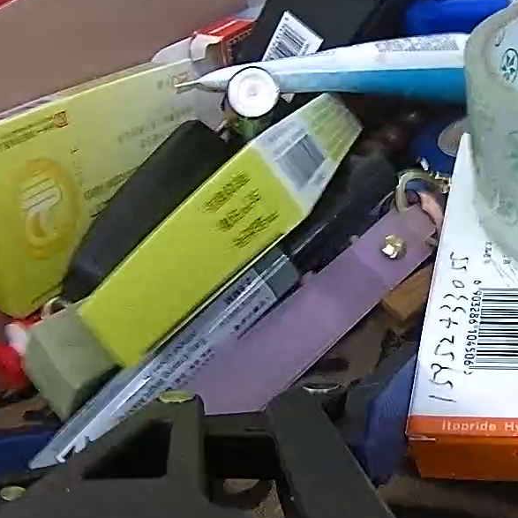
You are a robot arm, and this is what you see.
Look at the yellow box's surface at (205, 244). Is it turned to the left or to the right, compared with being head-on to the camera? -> to the left
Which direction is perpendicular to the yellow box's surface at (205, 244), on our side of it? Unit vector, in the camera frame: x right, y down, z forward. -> [-0.27, 0.32, -0.91]
